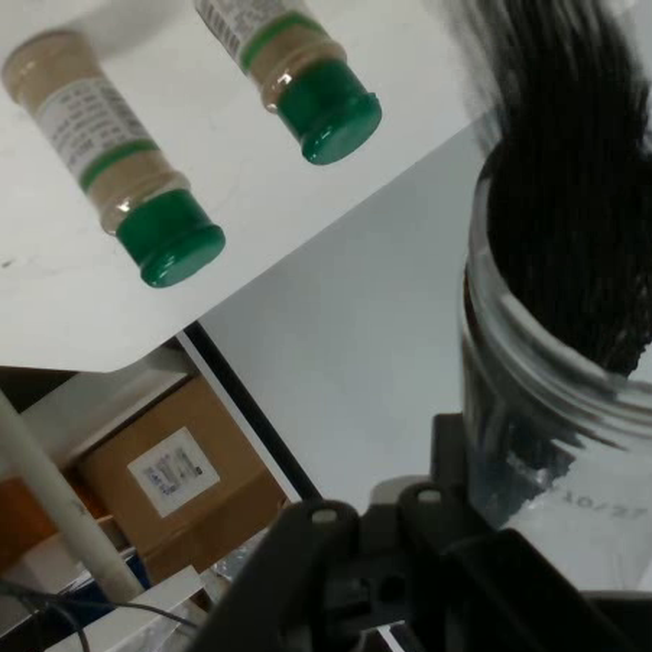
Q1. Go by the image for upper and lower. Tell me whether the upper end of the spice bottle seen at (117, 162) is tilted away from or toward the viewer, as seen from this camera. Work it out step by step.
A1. Ends: upper (33, 40); lower (194, 273)
Axis, lower to upper (right, down, forward): x=-0.56, y=-0.81, z=0.16
Result: Away.

